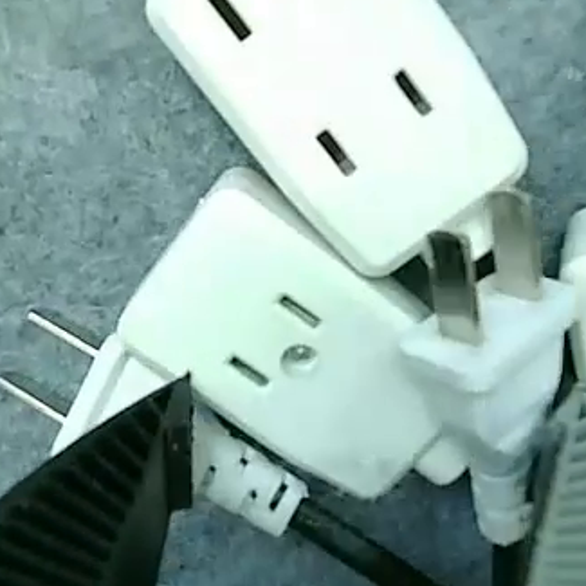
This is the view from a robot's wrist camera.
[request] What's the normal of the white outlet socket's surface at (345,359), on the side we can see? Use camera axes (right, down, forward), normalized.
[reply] (0.02, 0.31, -0.95)
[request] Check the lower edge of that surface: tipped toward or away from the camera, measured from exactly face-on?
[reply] Away.
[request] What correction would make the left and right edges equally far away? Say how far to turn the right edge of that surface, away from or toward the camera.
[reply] Turn it toward the camera by 5 degrees.
